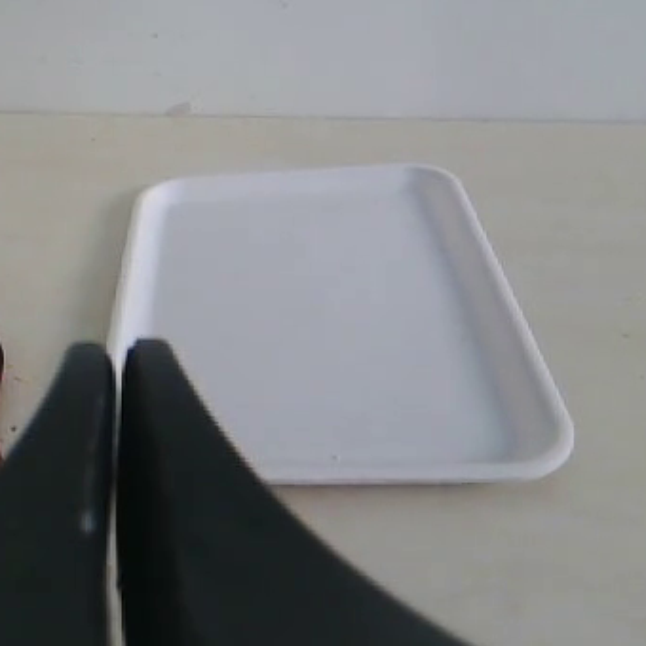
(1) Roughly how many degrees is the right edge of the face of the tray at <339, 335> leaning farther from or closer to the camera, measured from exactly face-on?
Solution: 0°
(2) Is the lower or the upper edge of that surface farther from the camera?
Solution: Upper
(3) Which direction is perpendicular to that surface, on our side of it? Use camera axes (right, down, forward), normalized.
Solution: (-0.01, -0.80, -0.60)
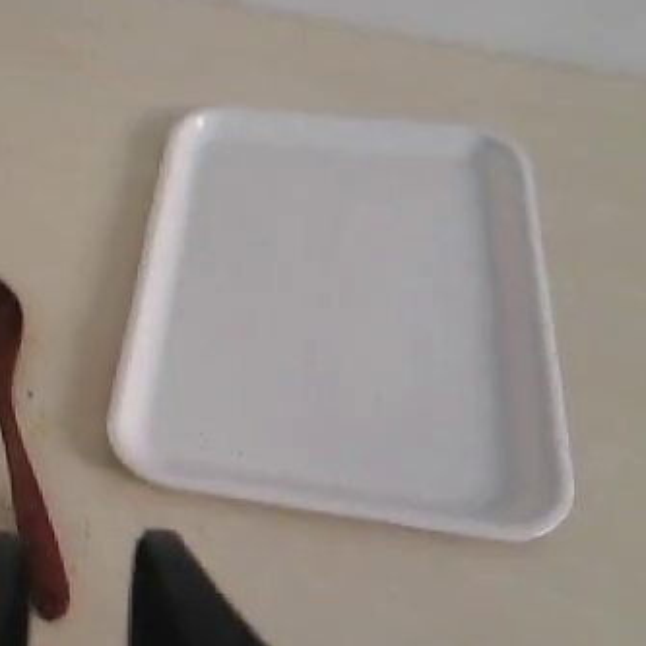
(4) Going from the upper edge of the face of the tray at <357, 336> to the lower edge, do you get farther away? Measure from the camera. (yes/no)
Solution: No
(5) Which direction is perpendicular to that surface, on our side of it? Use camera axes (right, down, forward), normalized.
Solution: (0.16, -0.63, -0.76)
